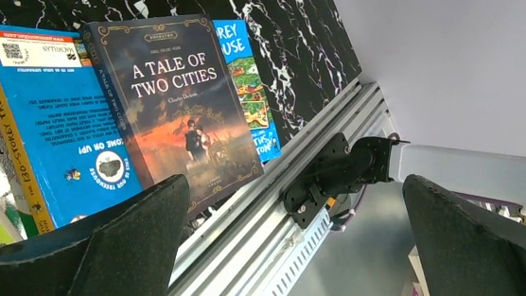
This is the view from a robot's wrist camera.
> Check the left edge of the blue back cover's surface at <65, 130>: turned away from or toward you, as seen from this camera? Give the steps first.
Normal (right, down, forward): [0.84, -0.25, -0.48]
Result: toward me
